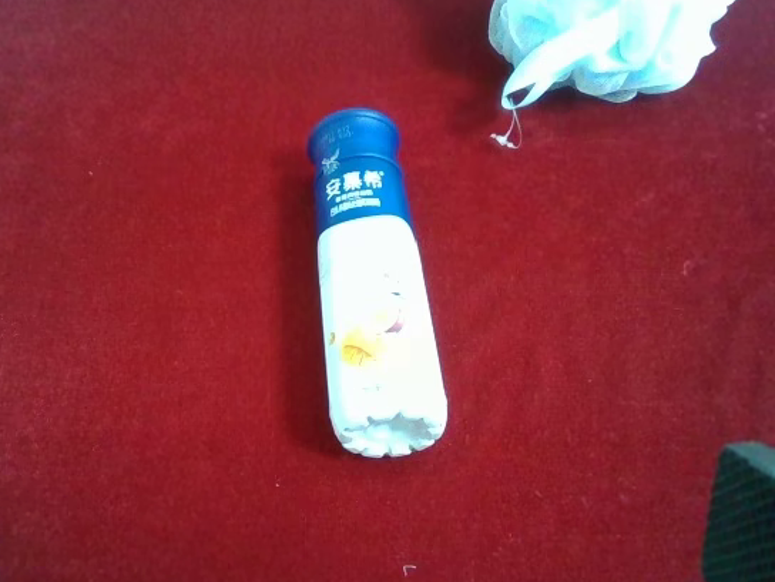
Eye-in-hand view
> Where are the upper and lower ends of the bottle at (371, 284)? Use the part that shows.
(345, 109) and (398, 456)
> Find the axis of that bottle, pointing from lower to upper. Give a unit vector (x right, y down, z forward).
(-0.13, -0.82, 0.55)
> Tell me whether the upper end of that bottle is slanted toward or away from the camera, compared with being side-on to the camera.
Away
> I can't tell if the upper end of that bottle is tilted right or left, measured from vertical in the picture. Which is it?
Left
